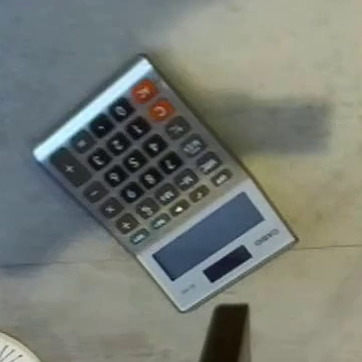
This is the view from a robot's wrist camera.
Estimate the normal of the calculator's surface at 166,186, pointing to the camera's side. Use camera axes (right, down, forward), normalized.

(-0.23, 0.42, -0.88)

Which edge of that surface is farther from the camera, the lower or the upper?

The lower edge

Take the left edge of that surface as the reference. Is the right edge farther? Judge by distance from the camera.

No

